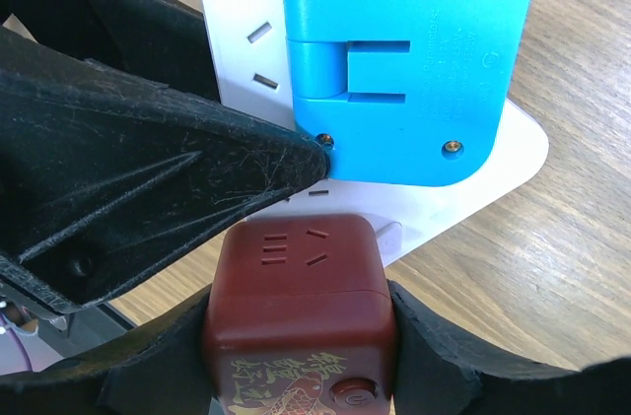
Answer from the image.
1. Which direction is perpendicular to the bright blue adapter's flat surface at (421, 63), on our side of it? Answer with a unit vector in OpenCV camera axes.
[-0.28, 0.54, -0.80]
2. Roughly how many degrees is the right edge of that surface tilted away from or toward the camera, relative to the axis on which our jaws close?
toward the camera by 16 degrees
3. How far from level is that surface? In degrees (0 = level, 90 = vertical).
12 degrees
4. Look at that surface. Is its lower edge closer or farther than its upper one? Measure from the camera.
farther
